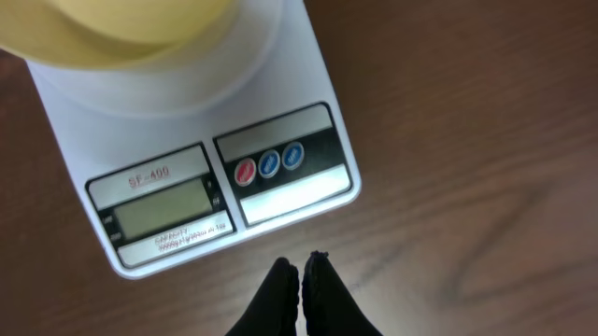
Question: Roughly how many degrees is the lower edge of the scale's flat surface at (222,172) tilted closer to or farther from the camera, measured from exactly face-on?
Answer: 8 deg farther

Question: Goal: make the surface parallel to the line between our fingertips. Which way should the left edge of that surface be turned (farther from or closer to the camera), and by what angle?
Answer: turn it 7 deg farther from the camera

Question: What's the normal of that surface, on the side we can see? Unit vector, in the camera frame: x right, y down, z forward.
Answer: (0.11, 0.12, -0.99)

